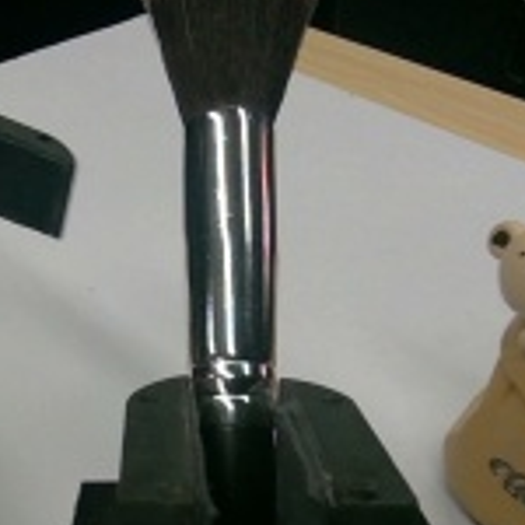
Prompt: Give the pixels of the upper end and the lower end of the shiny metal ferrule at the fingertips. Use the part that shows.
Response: <224, 107> and <236, 422>

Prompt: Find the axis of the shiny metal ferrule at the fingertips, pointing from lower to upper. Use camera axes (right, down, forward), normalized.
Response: (-0.05, -0.97, 0.24)

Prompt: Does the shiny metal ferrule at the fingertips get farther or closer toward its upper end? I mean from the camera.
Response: farther

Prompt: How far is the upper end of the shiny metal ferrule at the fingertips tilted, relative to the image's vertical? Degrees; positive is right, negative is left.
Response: -2

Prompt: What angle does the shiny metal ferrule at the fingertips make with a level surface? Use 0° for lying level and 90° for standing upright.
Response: 40°

